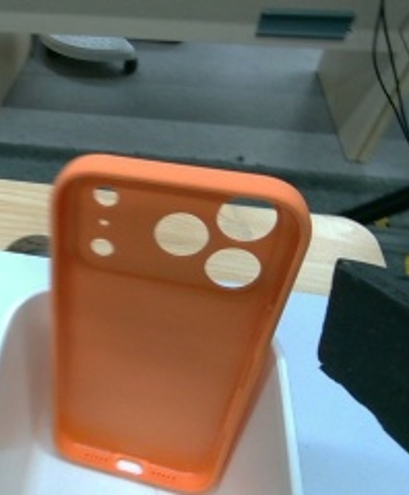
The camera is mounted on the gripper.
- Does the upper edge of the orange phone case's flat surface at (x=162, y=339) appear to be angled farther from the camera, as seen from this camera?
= No.
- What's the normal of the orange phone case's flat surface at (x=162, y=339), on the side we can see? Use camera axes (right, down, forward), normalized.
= x=-0.05, y=0.53, z=-0.84
